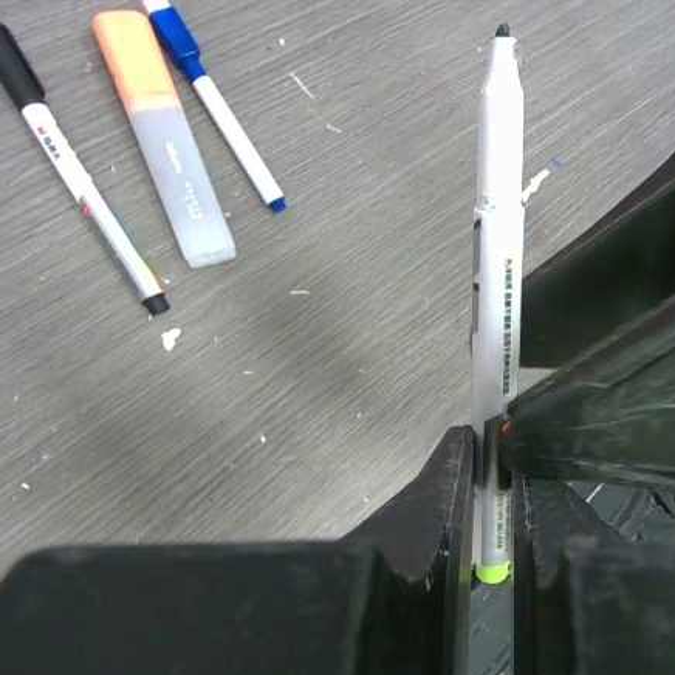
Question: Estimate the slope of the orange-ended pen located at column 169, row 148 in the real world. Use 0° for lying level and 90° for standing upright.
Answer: 3 degrees

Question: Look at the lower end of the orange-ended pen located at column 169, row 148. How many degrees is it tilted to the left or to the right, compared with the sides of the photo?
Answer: 21 degrees right

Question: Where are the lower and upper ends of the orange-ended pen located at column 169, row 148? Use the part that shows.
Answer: column 213, row 264 and column 117, row 10

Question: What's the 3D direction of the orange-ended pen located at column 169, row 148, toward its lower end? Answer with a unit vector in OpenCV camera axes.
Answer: [0.33, 0.94, -0.02]

